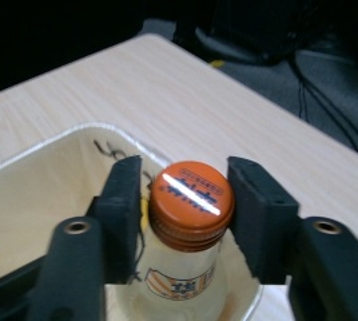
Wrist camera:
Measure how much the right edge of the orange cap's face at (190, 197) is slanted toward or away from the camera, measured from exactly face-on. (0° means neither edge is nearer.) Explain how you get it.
Normal (right, down, forward): [0.12, -0.66, -0.74]
Result: 11 deg away
